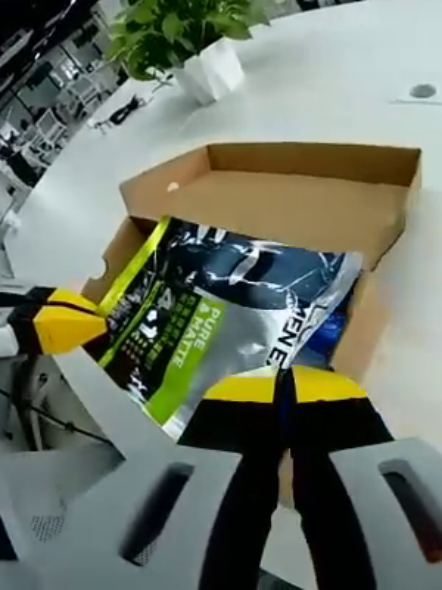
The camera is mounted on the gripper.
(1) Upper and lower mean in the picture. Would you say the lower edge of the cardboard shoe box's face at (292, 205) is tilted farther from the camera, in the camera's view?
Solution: No.
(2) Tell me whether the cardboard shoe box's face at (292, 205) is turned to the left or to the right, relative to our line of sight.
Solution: To the left.
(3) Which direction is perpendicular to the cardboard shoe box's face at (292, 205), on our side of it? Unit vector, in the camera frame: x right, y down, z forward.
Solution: x=-0.25, y=-0.76, z=-0.60
